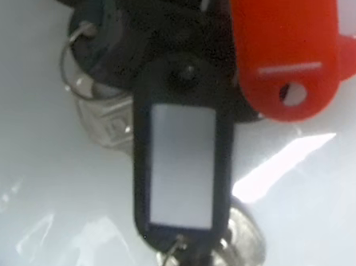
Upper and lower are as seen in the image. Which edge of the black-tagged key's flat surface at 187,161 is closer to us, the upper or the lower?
the upper edge
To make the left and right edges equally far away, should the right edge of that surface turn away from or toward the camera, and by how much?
turn it away from the camera by 10 degrees
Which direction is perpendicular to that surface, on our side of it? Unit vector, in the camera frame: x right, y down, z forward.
x=-0.17, y=0.47, z=-0.87
